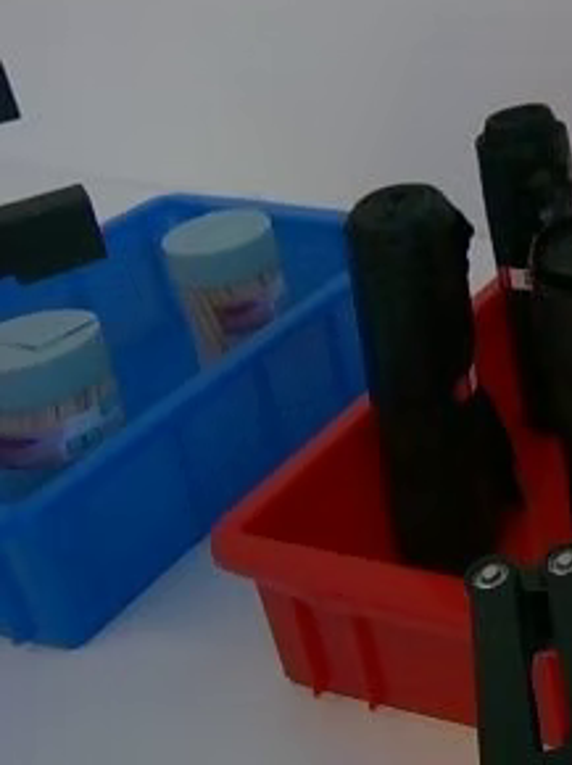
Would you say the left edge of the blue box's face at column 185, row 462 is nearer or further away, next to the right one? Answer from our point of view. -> nearer
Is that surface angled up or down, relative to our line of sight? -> down
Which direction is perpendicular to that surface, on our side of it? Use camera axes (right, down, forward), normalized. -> (0.75, 0.21, -0.63)
